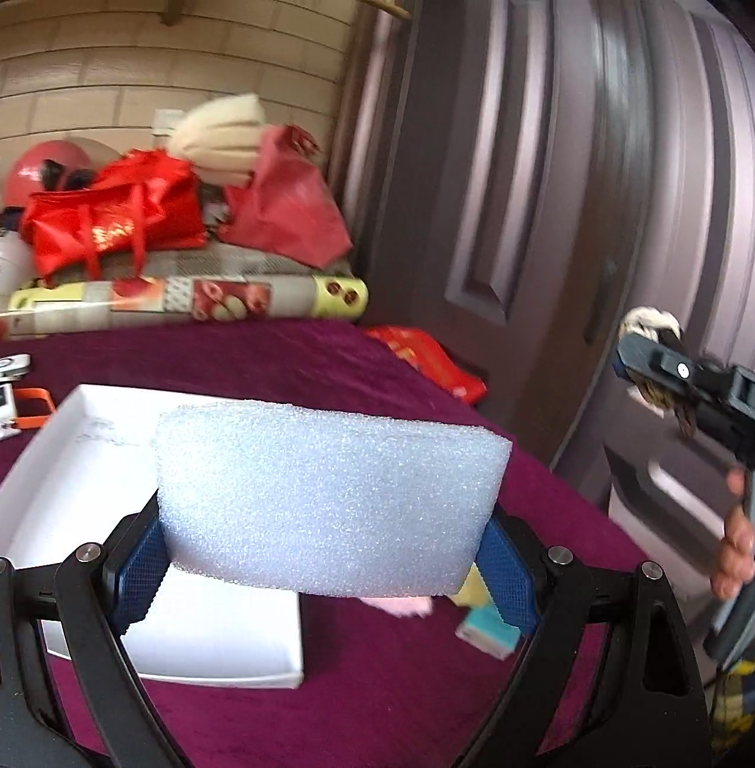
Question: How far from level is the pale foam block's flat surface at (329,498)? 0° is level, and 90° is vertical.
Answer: 68°.

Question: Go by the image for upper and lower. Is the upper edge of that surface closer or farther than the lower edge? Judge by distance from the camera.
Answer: Closer.

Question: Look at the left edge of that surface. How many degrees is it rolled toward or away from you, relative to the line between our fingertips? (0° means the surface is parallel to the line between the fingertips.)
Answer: Away from me by 2°.

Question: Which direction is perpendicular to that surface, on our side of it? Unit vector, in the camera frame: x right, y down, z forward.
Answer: [0.14, 0.10, -0.99]

